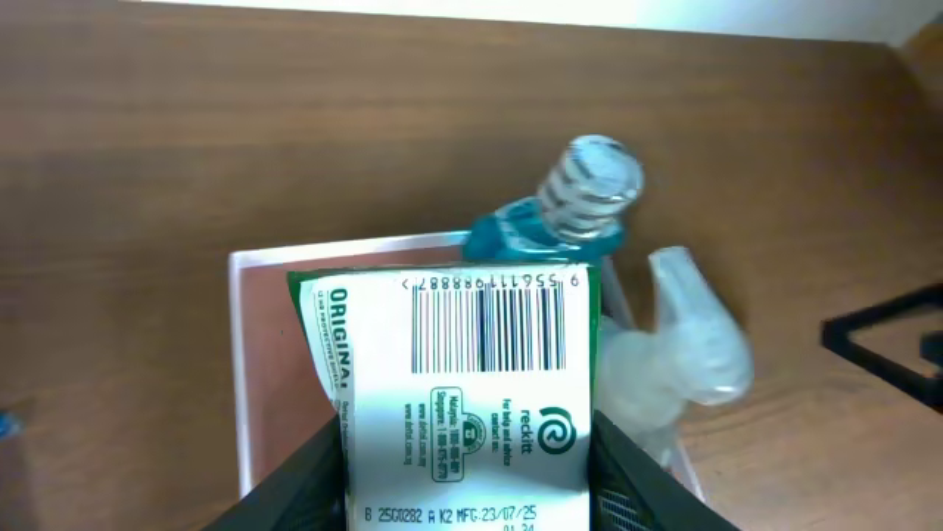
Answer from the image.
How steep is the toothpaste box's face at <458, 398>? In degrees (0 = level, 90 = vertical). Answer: 27°
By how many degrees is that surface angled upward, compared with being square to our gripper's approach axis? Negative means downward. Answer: 30
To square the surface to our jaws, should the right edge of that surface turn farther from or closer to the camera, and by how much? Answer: 0°
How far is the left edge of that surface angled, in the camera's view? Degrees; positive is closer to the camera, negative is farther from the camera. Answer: -2
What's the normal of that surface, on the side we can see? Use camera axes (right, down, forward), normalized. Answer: [0.00, -0.07, -1.00]
